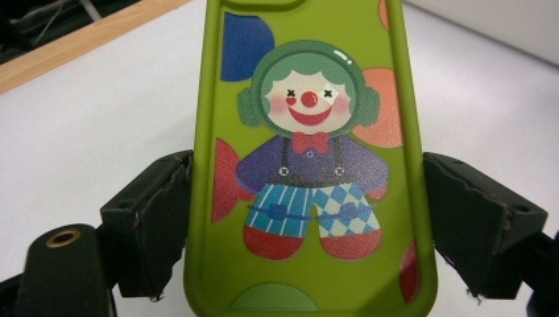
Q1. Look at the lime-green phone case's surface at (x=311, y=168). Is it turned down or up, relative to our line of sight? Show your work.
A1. Normal (right, down, forward): (0.00, -0.25, -0.97)
Result: Up

